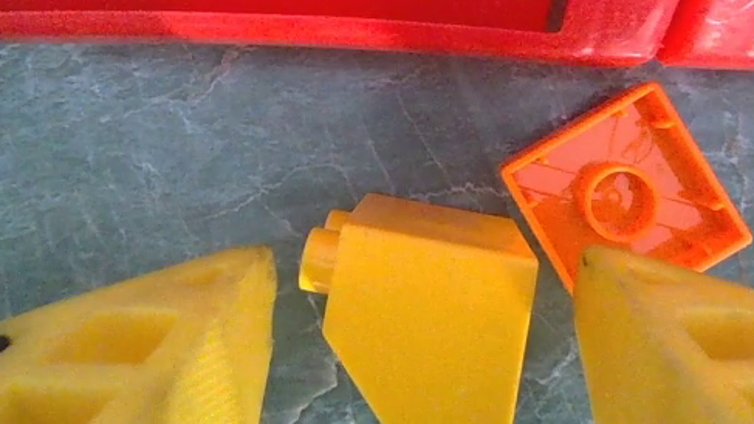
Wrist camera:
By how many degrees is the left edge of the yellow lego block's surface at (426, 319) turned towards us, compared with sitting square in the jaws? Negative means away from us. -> -1
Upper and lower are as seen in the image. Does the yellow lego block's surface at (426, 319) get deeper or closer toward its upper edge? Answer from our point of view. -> closer
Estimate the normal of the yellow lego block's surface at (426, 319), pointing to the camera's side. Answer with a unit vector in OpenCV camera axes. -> x=-0.09, y=0.17, z=-0.98
